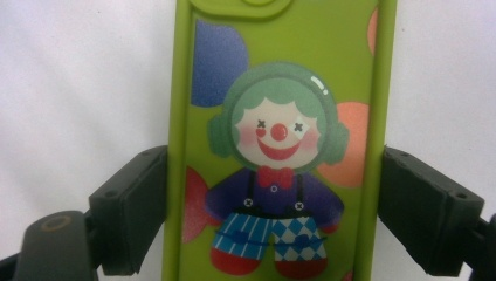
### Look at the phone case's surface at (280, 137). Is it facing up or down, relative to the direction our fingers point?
up

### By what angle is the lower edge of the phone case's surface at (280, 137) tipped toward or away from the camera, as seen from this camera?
away from the camera by 2 degrees

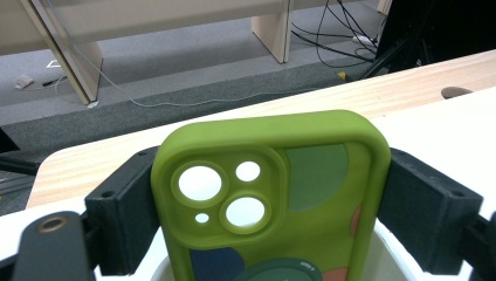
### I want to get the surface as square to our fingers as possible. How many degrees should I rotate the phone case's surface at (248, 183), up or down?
turn it up by 5 degrees

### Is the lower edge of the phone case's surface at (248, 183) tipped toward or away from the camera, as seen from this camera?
away from the camera

